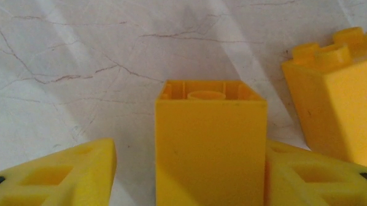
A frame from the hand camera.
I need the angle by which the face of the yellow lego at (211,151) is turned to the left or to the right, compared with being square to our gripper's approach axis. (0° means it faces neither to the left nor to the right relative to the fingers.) 0°
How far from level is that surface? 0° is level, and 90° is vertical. 2°
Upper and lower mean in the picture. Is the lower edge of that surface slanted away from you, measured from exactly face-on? yes
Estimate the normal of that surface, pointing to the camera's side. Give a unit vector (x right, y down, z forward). [0.01, 0.28, -0.96]
